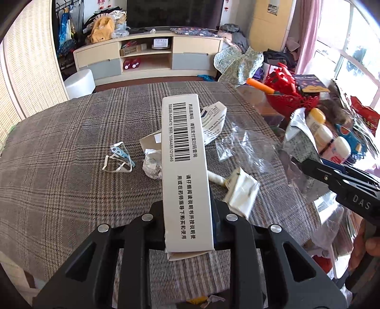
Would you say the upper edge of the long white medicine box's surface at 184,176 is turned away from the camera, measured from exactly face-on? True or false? True
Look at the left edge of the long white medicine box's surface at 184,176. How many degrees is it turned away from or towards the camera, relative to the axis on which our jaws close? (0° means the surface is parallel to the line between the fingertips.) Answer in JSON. {"direction": "away", "degrees": 3}
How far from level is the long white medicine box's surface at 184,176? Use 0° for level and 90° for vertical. 20 degrees
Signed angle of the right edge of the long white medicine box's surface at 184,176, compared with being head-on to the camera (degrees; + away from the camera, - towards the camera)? -5
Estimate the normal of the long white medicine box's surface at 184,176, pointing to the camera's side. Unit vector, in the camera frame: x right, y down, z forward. [-0.04, -0.32, -0.95]
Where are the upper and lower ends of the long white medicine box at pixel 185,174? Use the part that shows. 179,94 and 192,252
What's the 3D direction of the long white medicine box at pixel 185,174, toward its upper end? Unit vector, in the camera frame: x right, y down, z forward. [-0.09, -0.94, 0.32]
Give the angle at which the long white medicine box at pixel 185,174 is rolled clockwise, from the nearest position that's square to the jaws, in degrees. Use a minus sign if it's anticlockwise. -6
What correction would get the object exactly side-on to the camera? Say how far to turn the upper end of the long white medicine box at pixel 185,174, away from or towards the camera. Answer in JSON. {"turn": "towards", "degrees": 15}
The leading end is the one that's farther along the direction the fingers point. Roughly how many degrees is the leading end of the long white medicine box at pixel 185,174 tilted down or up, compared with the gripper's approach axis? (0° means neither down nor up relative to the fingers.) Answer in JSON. {"direction": "up", "degrees": 56}
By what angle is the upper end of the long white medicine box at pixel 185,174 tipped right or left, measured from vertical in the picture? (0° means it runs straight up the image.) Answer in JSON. {"direction": "left", "degrees": 5}
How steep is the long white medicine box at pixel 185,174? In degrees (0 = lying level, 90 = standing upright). 18 degrees
